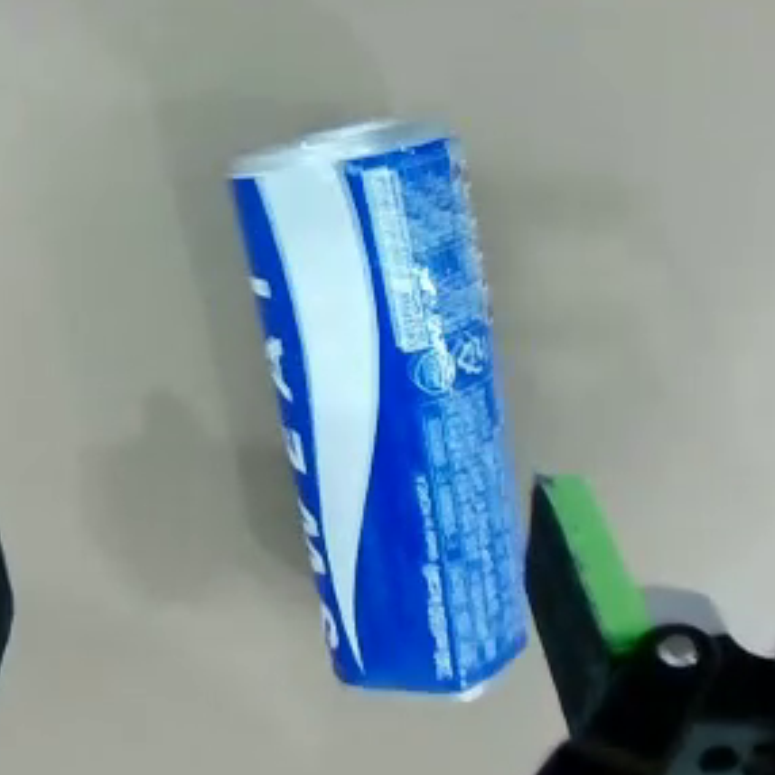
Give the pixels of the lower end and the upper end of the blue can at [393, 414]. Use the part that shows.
[432, 702] and [345, 127]
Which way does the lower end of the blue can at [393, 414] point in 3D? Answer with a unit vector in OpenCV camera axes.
[0.15, 0.95, 0.29]
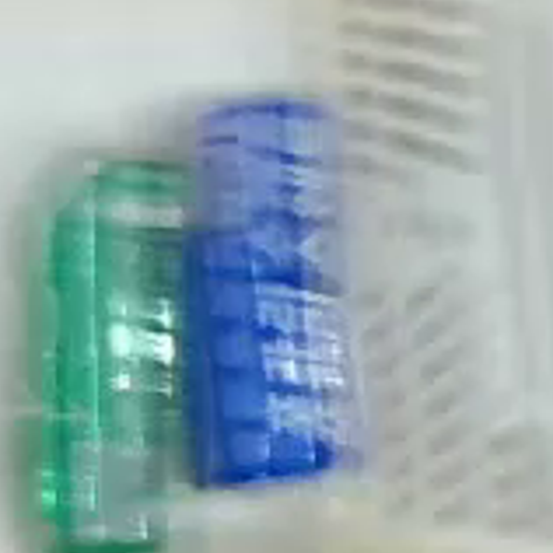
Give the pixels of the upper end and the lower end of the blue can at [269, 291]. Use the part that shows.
[263, 100] and [281, 482]
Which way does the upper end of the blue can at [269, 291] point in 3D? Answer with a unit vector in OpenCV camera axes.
[-0.05, -0.99, 0.12]
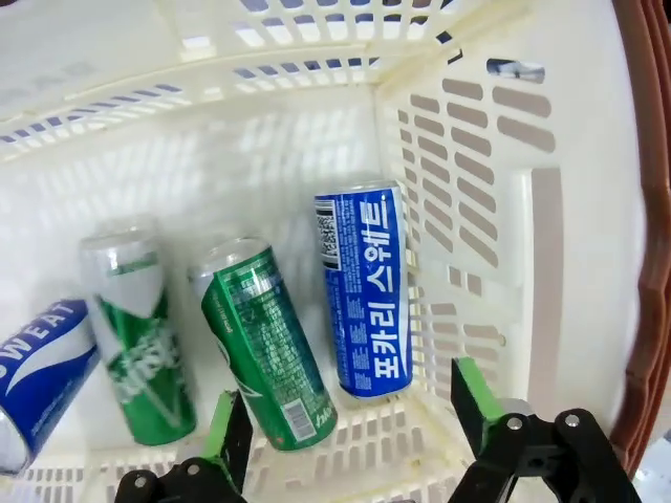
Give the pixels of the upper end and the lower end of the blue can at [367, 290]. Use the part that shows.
[350, 185] and [381, 396]
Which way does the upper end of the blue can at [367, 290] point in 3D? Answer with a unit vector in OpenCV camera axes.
[-0.16, -0.97, -0.18]
